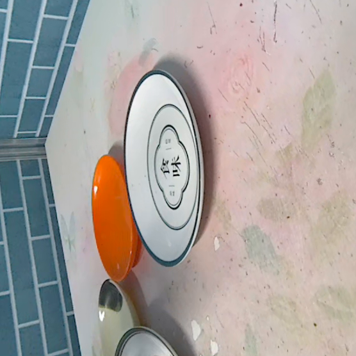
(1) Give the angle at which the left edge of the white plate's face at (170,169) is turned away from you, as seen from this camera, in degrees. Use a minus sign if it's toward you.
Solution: 64
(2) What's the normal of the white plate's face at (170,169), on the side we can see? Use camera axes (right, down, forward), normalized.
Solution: (-0.89, 0.08, -0.45)
